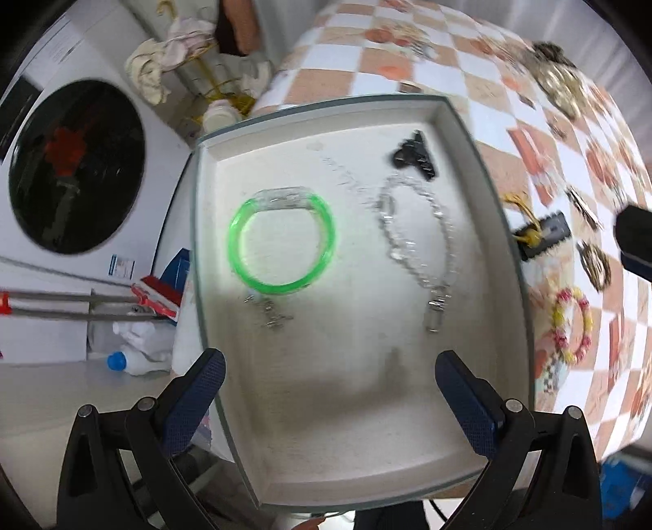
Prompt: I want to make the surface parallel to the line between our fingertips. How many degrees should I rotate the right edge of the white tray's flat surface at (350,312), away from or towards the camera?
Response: turn it away from the camera by 5°

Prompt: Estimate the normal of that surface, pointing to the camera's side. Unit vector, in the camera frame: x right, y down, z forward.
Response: (-0.09, -0.18, -0.98)

